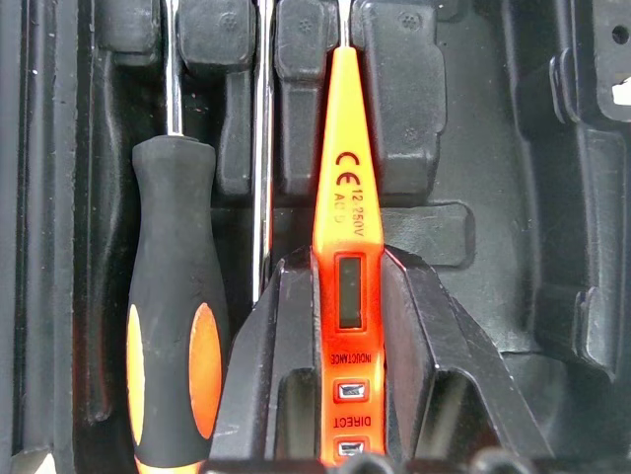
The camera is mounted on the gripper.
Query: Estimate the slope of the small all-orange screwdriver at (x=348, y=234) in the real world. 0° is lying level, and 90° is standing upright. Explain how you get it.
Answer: Ends: upper (x=340, y=0); lower (x=354, y=466)
Axis, lower to upper (right, down, forward): [-0.02, -1.00, 0.06]
Up: [0.17, -0.03, -0.99]
Result: 2°
